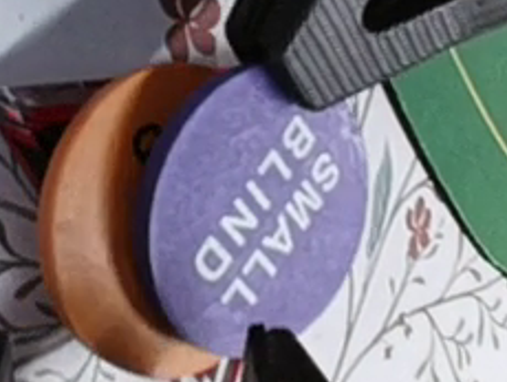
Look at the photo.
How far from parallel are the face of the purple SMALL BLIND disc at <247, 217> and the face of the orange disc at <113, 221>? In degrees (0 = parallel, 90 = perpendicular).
7 deg
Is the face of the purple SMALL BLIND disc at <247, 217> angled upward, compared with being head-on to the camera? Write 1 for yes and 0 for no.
0
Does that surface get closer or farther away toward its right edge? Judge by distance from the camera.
Farther away
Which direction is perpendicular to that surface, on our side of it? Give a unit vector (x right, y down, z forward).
(0.66, 0.17, -0.73)
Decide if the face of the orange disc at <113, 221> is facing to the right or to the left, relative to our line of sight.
Right
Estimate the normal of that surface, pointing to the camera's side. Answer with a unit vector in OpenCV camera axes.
(0.71, 0.06, -0.70)
